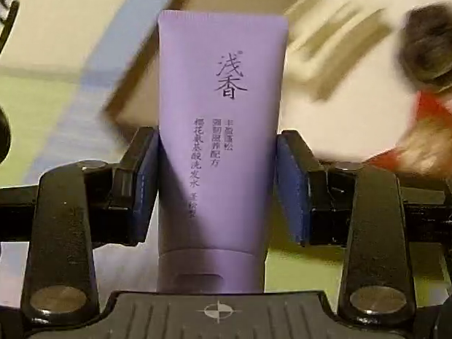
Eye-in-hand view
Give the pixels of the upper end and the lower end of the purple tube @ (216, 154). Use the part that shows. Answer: (219, 13) and (212, 294)
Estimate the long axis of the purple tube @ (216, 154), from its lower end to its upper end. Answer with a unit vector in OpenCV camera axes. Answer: x=0.02, y=-1.00, z=-0.08
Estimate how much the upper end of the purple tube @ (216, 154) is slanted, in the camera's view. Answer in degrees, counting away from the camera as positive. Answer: -4
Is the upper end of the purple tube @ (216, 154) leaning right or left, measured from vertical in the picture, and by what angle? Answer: Right by 1°.
